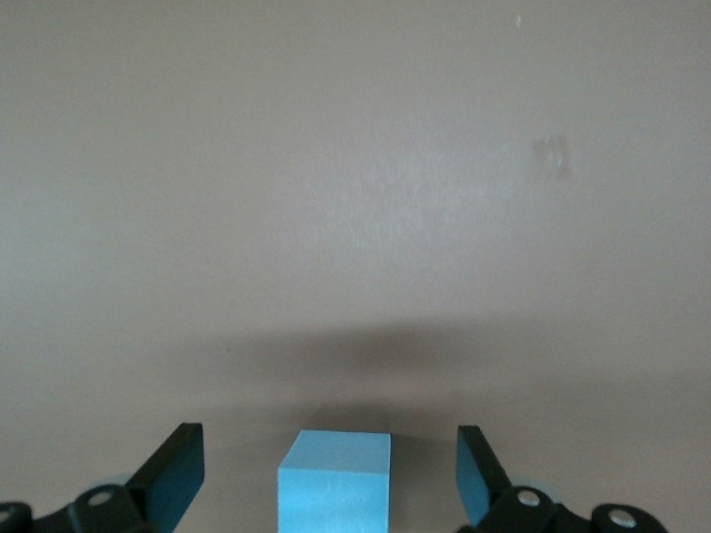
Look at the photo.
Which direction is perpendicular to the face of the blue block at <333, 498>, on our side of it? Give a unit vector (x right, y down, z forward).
x=-0.06, y=0.02, z=-1.00
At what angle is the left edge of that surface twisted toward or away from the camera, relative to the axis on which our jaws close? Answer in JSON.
{"direction": "away", "degrees": 3}
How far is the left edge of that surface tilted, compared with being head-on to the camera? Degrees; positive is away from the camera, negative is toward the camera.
7
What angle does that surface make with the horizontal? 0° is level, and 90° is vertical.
1 degree
